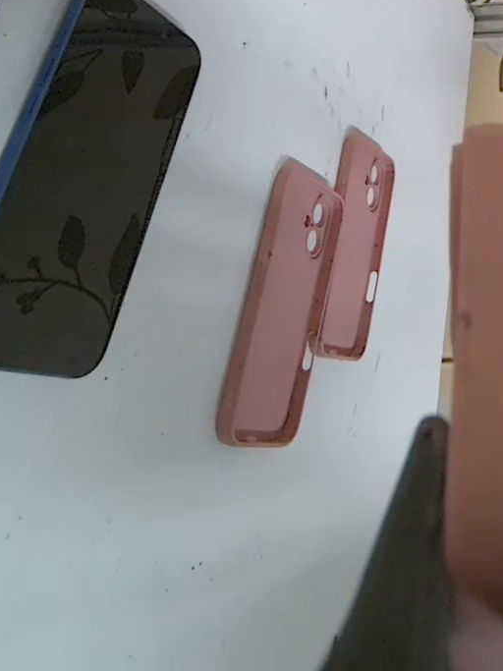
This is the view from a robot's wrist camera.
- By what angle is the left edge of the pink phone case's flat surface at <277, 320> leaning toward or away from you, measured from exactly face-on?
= Toward me by 59°
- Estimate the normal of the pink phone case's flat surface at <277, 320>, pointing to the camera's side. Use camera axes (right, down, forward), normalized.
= (0.84, 0.13, -0.53)
